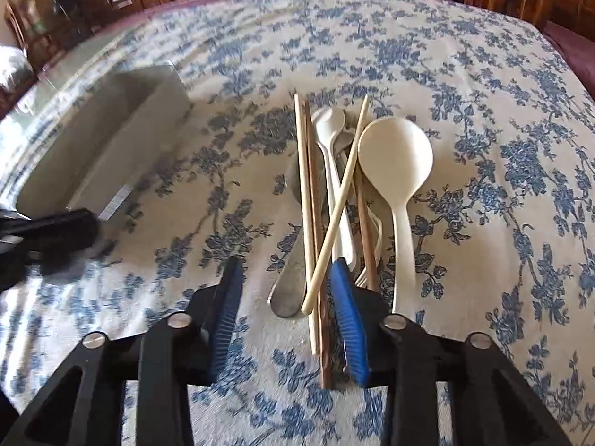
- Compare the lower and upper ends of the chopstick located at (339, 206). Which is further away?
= upper
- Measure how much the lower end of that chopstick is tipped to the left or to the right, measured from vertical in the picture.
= 16° left
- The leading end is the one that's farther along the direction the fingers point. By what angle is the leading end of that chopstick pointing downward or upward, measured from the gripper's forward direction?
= 41° up
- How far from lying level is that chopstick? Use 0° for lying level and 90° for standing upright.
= 2°
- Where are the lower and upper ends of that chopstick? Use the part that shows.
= (305, 314) and (368, 95)
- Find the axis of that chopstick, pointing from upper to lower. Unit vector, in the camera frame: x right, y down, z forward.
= (-0.31, 0.83, -0.47)
